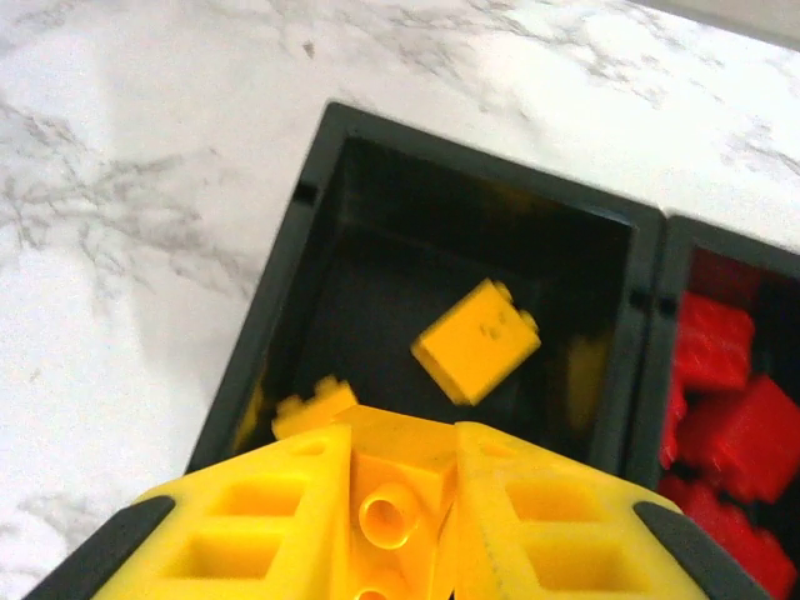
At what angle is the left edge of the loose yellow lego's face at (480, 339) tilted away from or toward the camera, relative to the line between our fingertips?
5 deg toward.
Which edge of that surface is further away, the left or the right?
Right.
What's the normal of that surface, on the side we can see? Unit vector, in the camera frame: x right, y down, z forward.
x=0.08, y=-0.20, z=-0.98
